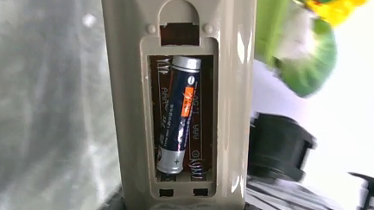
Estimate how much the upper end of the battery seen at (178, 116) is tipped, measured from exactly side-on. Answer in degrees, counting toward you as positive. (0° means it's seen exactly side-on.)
18

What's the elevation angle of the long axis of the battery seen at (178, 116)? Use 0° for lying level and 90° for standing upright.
0 degrees.

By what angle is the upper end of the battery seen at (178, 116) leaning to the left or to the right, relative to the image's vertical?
11 degrees right.

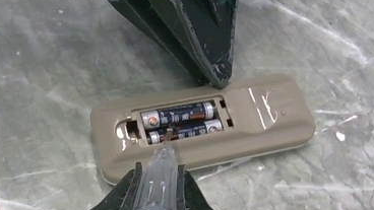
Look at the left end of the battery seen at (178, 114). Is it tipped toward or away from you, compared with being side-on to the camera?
Toward.

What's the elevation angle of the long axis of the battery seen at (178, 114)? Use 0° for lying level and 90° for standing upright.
1 degree.

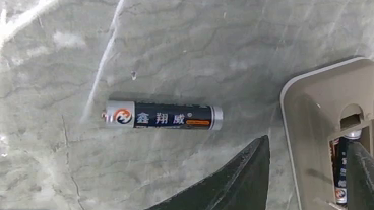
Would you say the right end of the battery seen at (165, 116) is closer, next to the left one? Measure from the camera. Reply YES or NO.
NO

